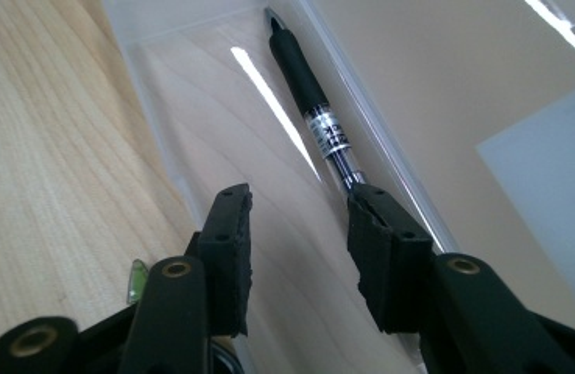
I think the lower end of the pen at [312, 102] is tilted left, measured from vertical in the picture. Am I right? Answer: Nope
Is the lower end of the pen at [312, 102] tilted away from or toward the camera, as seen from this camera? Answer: Toward the camera
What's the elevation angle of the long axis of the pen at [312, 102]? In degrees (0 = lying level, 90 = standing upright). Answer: 1°
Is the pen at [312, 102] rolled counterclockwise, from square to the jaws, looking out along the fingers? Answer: Yep
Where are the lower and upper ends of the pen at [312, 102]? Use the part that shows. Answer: [355, 188] and [266, 9]
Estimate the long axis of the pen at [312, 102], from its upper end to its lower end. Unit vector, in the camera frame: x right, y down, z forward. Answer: [0.39, 0.89, -0.23]
